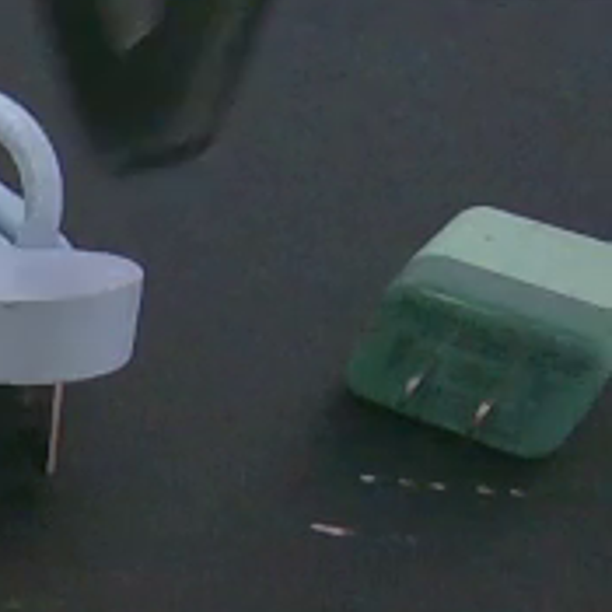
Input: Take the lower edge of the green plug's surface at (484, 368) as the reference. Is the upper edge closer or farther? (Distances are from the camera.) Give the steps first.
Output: Normal (right, down, forward): [-0.31, 0.39, -0.87]
Result: closer
